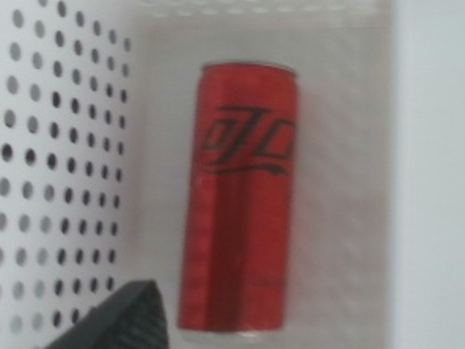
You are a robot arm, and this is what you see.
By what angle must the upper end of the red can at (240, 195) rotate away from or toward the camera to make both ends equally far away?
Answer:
turn it toward the camera by 3 degrees
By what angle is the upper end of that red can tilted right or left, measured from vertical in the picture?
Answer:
right by 3 degrees
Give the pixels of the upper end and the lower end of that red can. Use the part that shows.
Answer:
(247, 62) and (232, 332)
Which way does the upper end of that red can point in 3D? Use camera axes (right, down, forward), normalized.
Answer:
(0.05, -0.99, 0.09)
